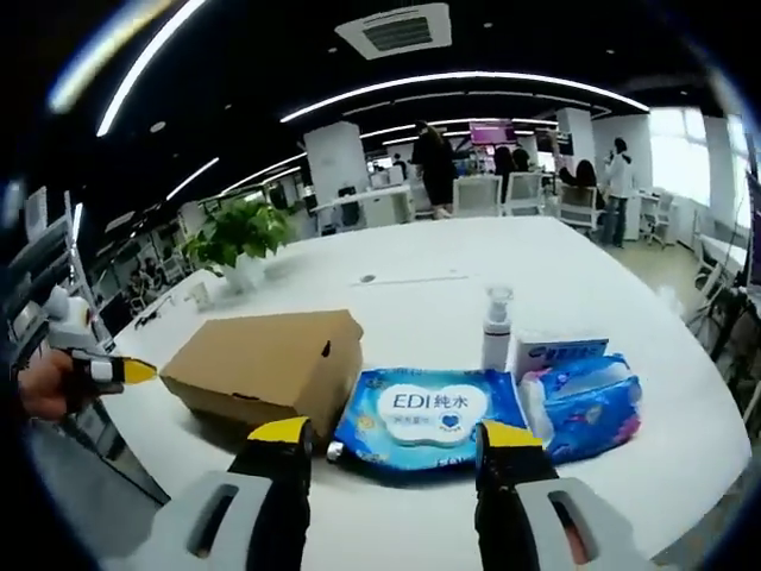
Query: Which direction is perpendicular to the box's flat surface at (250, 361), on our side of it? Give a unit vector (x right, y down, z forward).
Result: (-0.19, -0.87, -0.45)
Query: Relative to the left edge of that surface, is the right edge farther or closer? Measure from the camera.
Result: Closer.
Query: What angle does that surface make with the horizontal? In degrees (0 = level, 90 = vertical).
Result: 2 degrees.
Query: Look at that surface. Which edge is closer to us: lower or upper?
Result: The lower edge.
